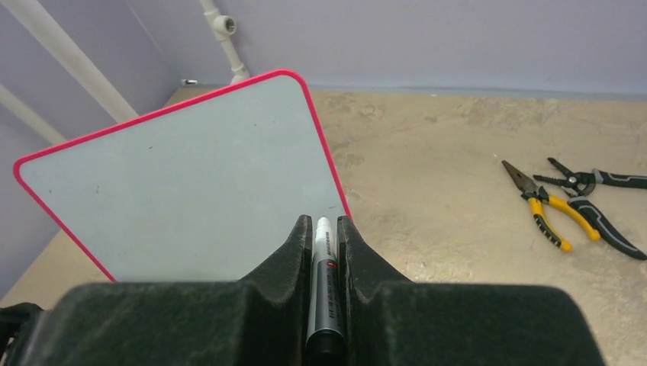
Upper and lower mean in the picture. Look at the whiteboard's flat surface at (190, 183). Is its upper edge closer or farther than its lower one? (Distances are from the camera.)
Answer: closer
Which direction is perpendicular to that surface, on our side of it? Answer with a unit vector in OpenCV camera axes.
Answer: [0.06, 0.50, -0.86]
